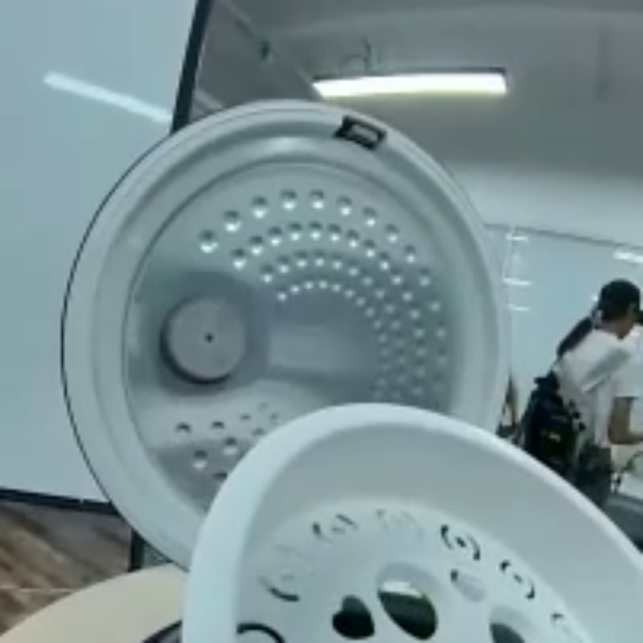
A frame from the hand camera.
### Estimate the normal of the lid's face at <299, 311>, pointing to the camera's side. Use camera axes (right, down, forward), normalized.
[0.49, -0.03, -0.87]

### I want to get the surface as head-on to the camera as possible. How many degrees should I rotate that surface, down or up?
turn it down by 3°

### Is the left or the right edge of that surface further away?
right

